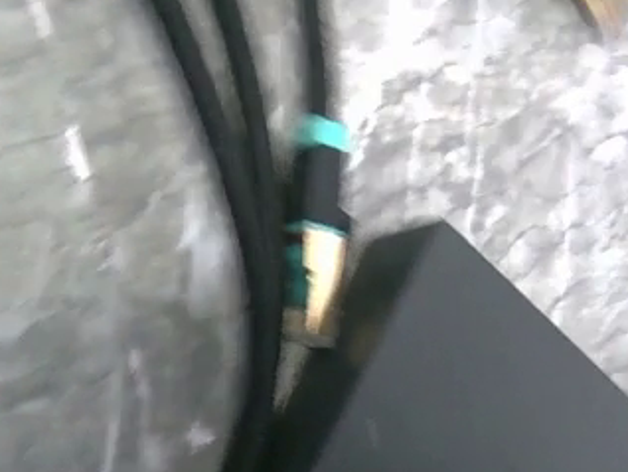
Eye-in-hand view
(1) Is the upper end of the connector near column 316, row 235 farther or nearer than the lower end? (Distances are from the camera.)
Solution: Farther.
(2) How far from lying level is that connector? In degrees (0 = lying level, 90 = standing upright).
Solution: 2°.
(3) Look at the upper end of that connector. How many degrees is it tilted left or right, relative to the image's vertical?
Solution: Right by 2°.
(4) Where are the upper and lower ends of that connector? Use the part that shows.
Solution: column 320, row 117 and column 312, row 345
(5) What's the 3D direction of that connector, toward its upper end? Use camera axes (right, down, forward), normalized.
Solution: x=0.04, y=-0.97, z=0.26
